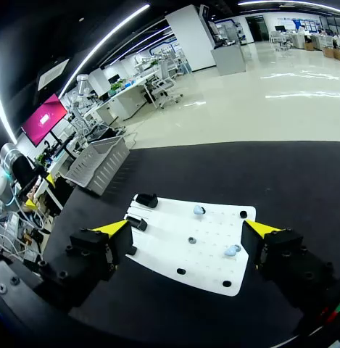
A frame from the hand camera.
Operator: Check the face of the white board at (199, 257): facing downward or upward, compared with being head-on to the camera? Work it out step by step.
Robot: Normal (right, down, forward): [-0.46, -0.61, -0.64]
Result: Upward.
